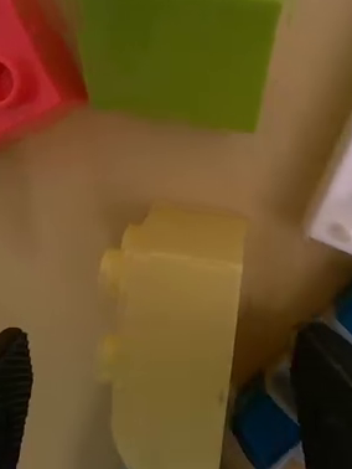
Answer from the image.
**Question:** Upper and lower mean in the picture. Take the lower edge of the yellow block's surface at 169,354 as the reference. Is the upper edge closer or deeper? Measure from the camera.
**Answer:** Closer.

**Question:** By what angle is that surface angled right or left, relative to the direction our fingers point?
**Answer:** Left by 12°.

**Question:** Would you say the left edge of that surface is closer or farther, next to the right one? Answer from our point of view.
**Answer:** Farther.

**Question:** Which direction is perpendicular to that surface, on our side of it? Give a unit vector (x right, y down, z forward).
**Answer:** (-0.18, 0.30, -0.94)

